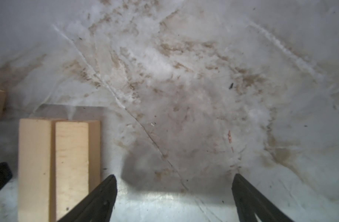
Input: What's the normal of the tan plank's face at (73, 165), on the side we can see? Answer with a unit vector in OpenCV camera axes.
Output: [-0.10, 0.03, -0.99]
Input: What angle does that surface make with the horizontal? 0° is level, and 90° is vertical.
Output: 1 degree
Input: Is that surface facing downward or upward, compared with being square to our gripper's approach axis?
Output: up
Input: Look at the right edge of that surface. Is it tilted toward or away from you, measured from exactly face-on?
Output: toward
